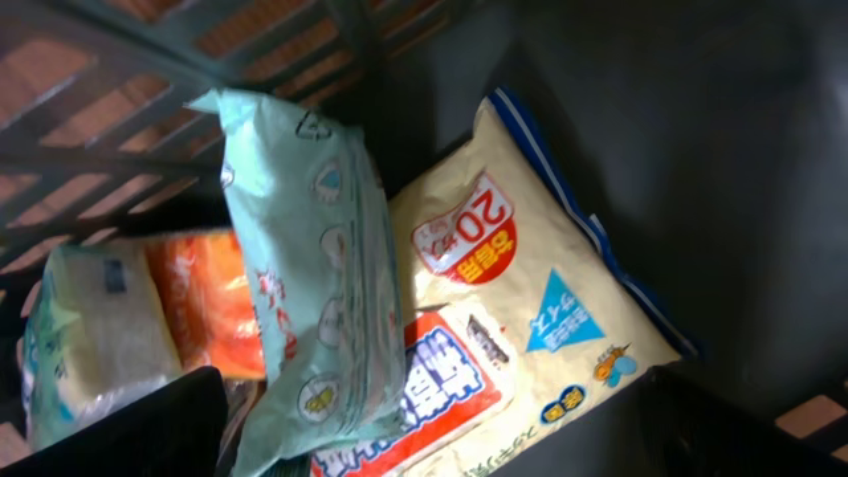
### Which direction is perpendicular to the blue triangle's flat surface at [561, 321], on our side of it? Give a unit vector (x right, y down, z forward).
x=0.13, y=0.06, z=-0.99

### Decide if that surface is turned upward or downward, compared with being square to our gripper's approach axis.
upward

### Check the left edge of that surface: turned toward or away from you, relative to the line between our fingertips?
toward me

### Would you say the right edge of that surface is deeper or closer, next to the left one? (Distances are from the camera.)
deeper

